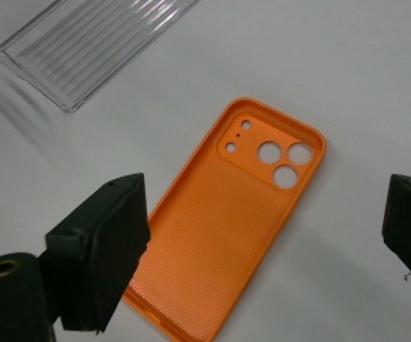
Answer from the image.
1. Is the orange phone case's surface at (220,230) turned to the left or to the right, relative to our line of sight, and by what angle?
10 degrees left.
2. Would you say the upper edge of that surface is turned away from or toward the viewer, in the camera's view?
Away.
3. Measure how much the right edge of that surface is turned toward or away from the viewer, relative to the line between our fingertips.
7 degrees toward.
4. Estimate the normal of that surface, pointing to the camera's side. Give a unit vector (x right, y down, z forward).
(-0.22, -0.34, -0.91)
